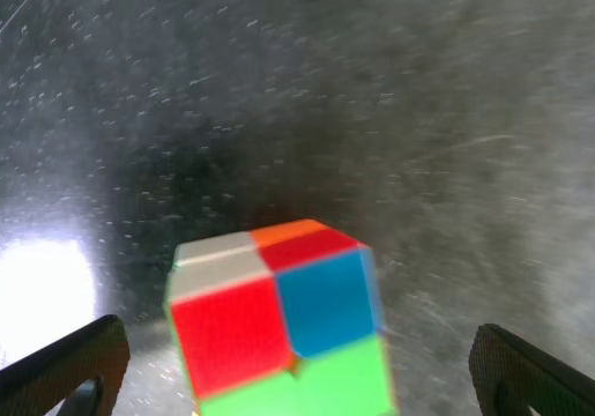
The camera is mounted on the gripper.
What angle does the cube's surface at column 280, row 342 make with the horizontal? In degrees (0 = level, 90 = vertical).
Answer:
3°.
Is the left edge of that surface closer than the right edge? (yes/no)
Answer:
Yes.
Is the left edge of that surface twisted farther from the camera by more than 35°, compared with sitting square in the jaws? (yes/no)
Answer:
No.
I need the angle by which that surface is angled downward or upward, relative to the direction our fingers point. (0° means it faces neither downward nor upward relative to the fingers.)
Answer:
Up by 25°.
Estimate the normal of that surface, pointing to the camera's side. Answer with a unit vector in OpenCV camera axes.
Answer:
x=0.29, y=0.06, z=-0.95
